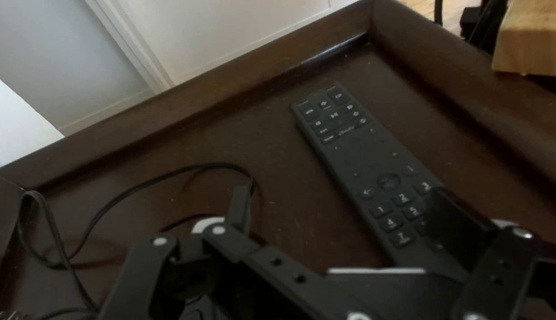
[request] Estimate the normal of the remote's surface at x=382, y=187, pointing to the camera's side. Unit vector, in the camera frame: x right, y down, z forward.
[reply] [-0.36, -0.57, -0.74]
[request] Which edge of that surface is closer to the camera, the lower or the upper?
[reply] lower
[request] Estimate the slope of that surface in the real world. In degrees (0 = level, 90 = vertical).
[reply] 5 degrees
